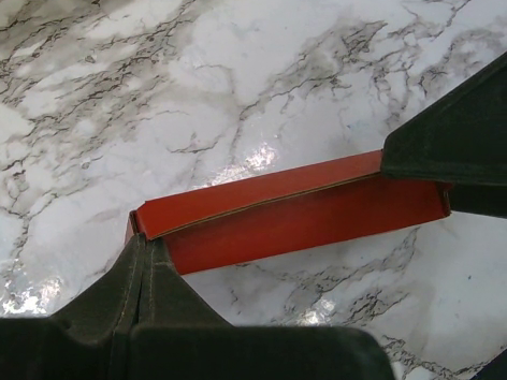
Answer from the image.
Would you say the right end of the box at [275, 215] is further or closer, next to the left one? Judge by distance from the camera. Further
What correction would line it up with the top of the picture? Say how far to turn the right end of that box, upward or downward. Turn it down by 10 degrees
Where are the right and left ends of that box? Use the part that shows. [449, 184] and [127, 241]
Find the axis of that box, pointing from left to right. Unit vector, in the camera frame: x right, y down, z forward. [0.91, -0.15, 0.38]
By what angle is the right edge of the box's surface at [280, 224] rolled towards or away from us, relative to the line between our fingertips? Away by 12 degrees
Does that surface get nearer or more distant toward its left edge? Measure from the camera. Nearer
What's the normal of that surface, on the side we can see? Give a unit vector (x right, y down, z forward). [0.39, 0.07, -0.92]
